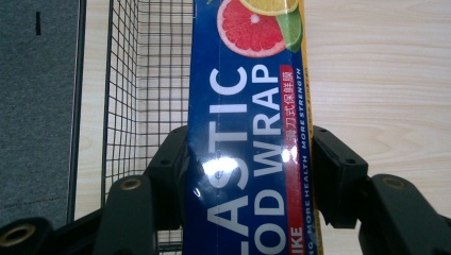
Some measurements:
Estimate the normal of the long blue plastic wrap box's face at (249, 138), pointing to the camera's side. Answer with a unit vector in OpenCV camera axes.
x=-0.07, y=-0.22, z=-0.97
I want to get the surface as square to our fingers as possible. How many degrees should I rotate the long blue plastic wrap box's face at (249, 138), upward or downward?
turn it down by 30 deg
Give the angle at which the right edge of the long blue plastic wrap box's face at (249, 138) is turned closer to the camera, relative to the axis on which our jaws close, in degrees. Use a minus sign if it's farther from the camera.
4
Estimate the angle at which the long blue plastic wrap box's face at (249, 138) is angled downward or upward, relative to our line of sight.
up by 10 deg
